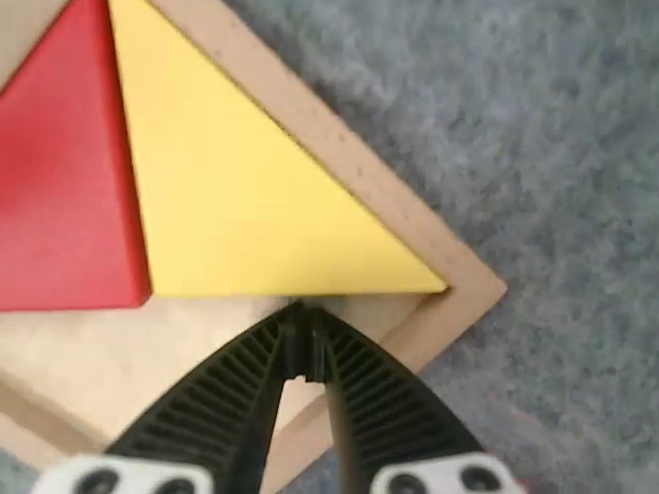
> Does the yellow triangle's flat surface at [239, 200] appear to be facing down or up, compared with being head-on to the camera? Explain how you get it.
Normal (right, down, forward): [0.03, 0.33, -0.94]
Result: down
